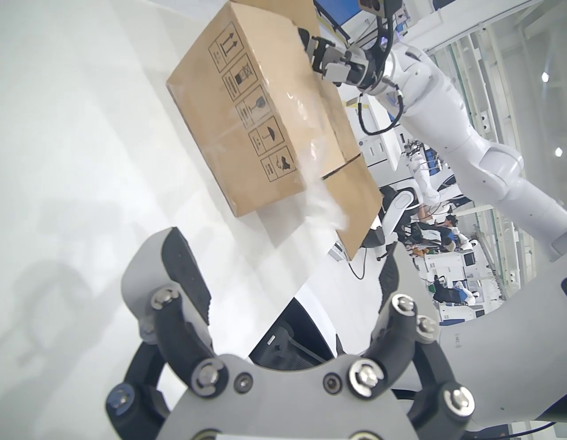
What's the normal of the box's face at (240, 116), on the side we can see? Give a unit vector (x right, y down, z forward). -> x=-0.51, y=0.35, z=-0.78
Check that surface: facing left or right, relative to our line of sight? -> Left.
